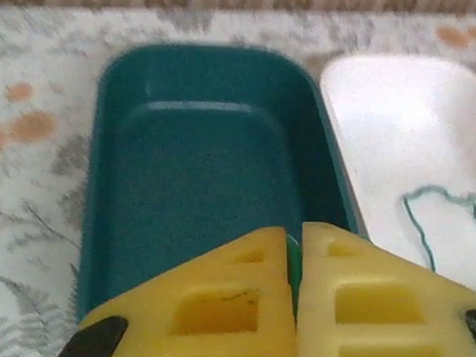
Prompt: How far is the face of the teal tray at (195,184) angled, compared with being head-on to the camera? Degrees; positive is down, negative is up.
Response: -32

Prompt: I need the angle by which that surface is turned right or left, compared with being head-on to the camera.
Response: 7° right

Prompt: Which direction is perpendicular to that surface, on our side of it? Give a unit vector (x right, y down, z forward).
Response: x=0.16, y=-0.54, z=-0.83

